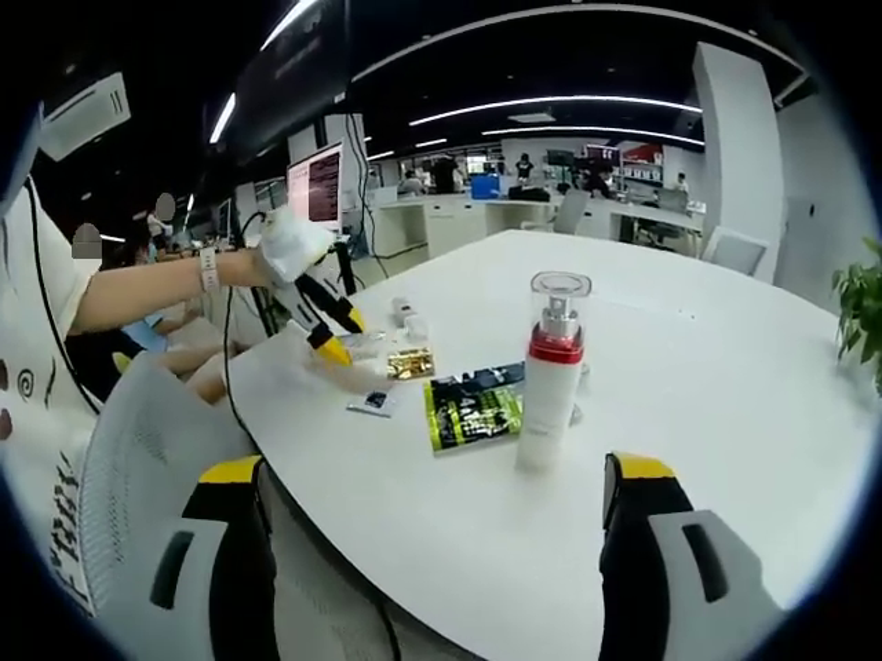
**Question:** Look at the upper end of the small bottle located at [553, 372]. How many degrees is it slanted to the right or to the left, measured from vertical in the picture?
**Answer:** To the right by 9°

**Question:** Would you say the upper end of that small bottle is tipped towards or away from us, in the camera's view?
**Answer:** Towards us

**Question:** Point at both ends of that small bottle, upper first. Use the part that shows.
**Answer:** [564, 272] and [533, 471]

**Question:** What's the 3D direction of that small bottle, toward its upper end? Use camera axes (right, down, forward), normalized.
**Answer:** (-0.06, -0.91, -0.42)

